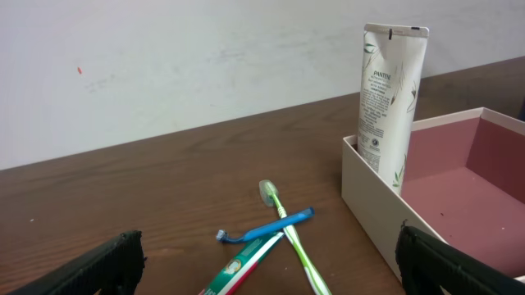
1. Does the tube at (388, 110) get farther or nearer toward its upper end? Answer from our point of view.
nearer
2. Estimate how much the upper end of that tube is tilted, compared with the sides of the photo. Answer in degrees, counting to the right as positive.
5
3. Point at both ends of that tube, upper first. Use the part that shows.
(394, 21) and (381, 191)
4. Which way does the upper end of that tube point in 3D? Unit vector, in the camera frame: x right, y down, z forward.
[-0.10, -0.92, -0.38]
